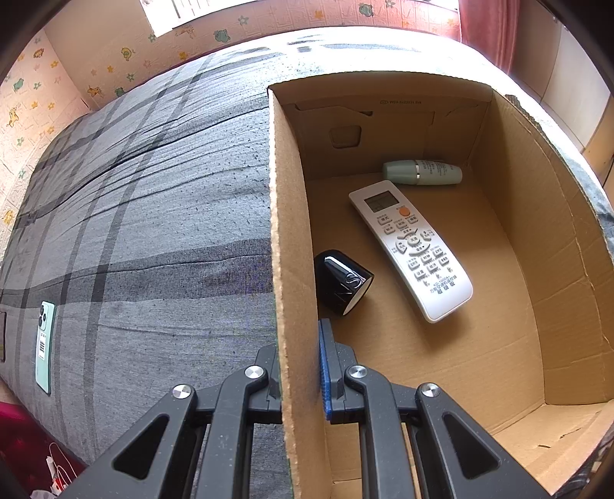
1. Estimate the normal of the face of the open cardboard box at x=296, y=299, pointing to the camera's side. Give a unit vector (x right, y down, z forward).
(0.93, -0.24, -0.27)
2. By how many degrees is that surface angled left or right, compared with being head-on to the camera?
right by 69 degrees
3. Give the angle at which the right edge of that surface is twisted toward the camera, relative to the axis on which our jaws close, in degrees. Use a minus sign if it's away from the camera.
-67
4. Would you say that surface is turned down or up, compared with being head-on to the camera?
up
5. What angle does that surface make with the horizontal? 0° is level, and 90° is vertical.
77 degrees
